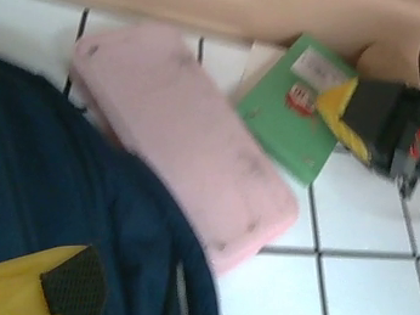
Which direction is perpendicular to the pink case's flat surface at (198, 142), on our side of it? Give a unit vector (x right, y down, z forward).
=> (0.28, -0.48, -0.83)
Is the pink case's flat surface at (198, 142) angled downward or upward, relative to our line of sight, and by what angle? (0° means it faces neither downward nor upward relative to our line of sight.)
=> 31 deg upward
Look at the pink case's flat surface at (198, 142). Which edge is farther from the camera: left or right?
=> the right edge
